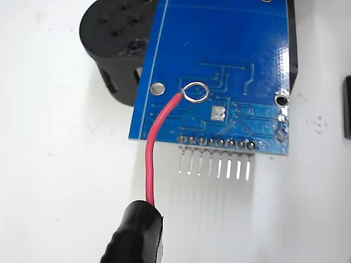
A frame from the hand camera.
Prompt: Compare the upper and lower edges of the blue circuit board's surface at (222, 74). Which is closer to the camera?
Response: The lower edge

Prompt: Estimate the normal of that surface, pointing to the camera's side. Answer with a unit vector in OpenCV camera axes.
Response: (-0.08, -0.37, -0.93)

